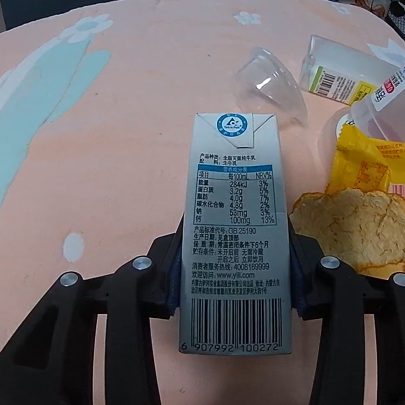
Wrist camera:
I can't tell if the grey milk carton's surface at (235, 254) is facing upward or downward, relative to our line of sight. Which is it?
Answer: Up
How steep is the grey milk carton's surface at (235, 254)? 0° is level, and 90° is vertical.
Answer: 3°
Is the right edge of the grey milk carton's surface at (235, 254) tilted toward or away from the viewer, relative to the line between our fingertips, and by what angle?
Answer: Toward by 1°
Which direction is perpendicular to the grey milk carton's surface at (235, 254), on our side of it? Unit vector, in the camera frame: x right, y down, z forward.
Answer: (-0.11, -0.39, -0.92)
